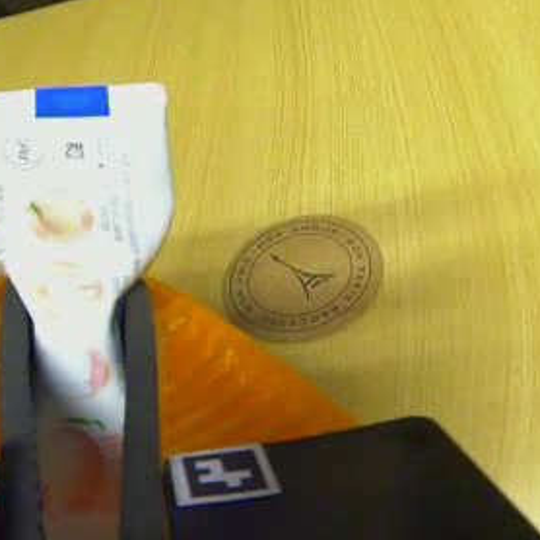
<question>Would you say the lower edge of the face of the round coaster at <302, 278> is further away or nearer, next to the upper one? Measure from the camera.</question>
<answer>nearer</answer>
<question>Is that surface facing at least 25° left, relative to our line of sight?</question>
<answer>no</answer>
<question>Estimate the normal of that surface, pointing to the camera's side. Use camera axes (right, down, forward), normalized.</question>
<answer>[-0.27, -0.46, -0.85]</answer>
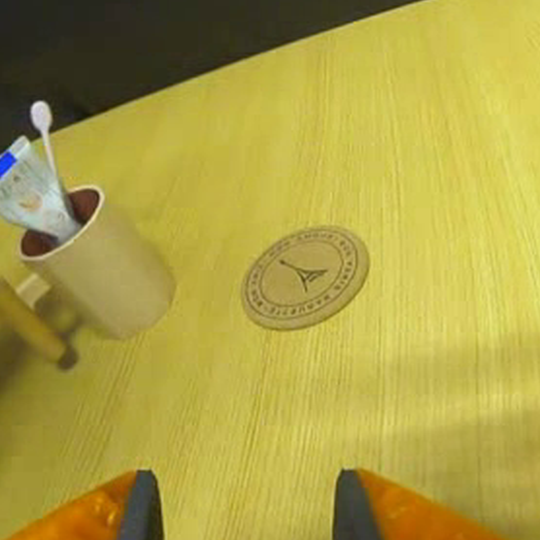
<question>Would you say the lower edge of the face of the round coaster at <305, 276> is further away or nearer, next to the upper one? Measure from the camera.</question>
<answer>nearer</answer>
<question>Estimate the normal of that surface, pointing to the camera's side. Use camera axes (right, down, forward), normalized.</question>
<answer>[-0.45, -0.63, -0.63]</answer>
